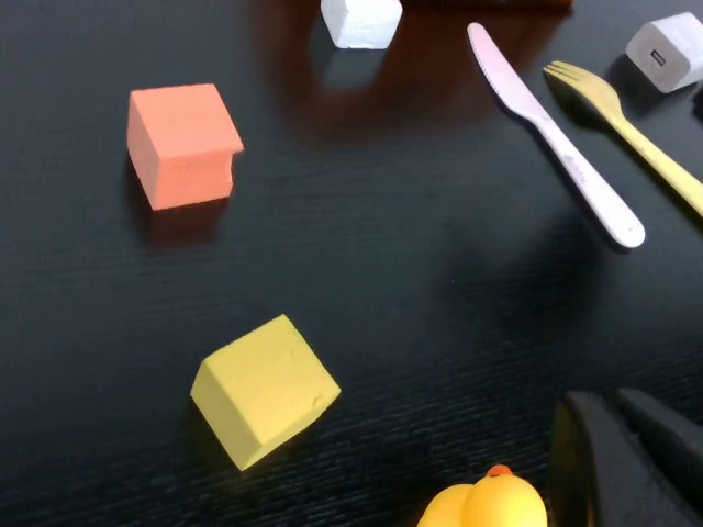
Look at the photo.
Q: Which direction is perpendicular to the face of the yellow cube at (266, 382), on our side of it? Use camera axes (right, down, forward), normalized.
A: [0.34, -0.51, -0.79]
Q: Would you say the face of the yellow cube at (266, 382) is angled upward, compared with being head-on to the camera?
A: yes
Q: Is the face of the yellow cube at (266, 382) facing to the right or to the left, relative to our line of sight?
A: to the right
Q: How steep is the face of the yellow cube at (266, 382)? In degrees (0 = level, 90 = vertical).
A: 2°
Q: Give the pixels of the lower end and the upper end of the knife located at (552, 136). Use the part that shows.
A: (640, 244) and (465, 29)
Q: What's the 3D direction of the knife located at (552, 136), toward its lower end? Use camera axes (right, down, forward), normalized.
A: [0.49, 0.80, -0.35]
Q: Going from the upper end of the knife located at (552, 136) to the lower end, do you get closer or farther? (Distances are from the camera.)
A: closer
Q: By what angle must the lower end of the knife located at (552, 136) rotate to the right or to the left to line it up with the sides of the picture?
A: turn it 39° to the left
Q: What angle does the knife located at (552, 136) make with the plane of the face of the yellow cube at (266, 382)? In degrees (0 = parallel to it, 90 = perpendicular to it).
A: 3°
